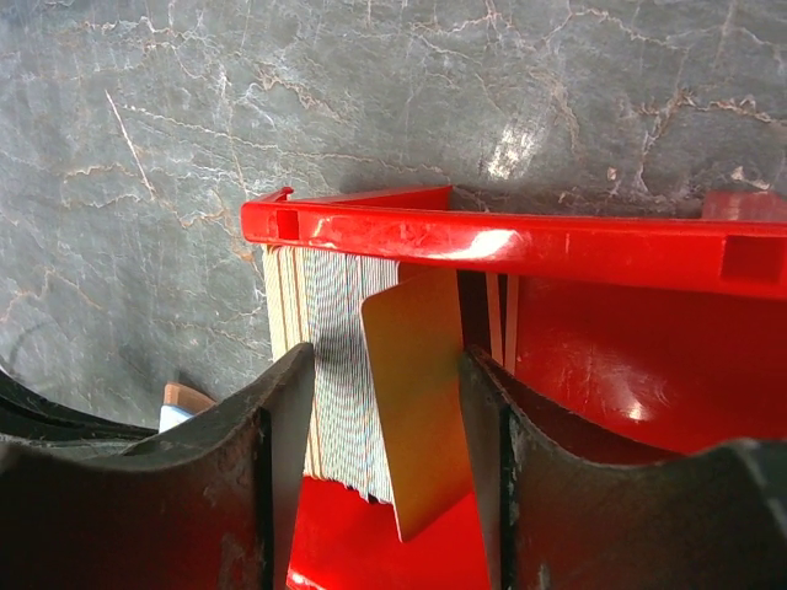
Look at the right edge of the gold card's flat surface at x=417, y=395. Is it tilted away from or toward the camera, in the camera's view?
away

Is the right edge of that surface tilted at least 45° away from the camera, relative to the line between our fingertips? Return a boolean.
false

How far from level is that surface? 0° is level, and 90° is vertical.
64°

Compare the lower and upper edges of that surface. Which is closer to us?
upper

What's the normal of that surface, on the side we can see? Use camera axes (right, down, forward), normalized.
[0.52, 0.20, -0.83]

